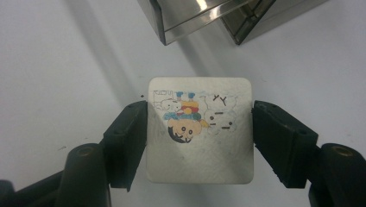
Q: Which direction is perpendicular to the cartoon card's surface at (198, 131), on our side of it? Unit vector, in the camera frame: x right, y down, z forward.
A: (-0.01, -0.11, -0.99)
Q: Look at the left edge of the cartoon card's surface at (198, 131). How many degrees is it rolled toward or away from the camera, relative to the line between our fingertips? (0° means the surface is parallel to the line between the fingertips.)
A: away by 1 degree
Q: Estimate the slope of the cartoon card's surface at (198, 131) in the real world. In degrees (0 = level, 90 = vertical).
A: 6 degrees
